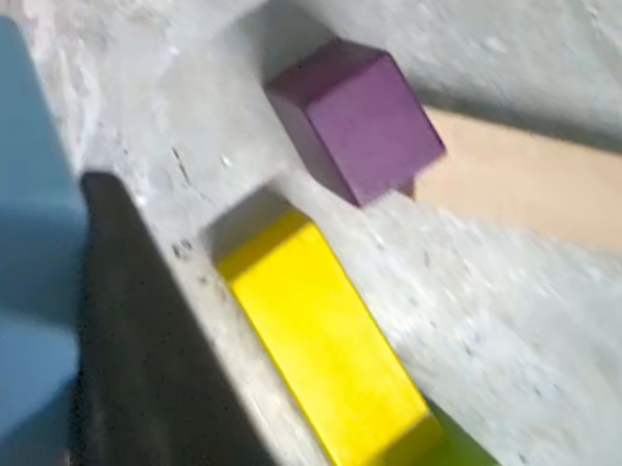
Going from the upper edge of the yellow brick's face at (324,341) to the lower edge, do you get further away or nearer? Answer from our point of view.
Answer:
further away
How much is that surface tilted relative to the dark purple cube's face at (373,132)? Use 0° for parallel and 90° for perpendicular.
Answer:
1 degree
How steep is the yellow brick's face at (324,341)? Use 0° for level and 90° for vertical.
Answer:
0 degrees
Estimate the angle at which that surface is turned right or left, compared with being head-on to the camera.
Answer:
22 degrees right
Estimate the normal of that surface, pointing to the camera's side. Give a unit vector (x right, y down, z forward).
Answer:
x=0.36, y=0.27, z=-0.89
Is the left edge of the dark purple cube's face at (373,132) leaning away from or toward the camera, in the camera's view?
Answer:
toward the camera
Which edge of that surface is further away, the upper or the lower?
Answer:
the lower edge
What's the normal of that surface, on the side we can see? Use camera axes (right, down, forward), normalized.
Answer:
x=0.38, y=0.27, z=-0.89
